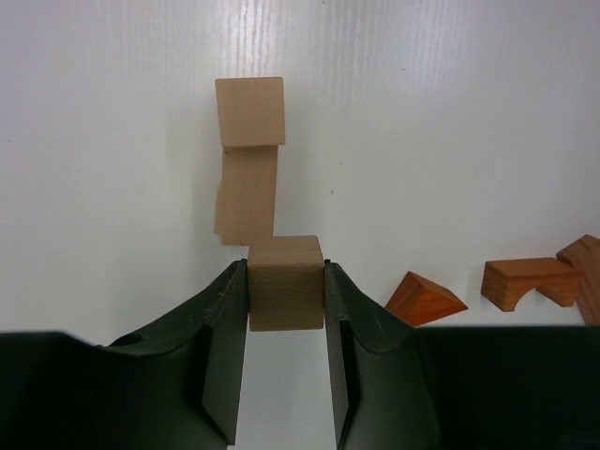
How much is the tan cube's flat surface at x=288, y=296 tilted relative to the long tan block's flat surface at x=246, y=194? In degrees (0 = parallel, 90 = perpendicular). 5 deg
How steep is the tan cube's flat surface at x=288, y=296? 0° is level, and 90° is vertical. 5 deg
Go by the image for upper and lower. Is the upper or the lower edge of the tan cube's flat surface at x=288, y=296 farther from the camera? lower
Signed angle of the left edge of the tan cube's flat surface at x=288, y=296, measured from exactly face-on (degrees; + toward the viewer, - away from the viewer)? 2
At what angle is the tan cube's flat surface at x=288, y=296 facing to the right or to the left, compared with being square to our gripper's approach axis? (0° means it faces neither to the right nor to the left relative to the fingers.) 4 deg right
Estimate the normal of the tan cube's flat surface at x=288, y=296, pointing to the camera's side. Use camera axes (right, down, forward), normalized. [0.06, 0.38, -0.92]
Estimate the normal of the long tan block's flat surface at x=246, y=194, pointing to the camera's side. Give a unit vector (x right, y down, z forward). [0.13, 0.33, -0.93]
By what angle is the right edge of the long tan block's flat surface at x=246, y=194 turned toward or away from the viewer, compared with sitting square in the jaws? 8 deg away
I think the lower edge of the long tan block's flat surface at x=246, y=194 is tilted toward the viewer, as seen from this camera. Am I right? nope
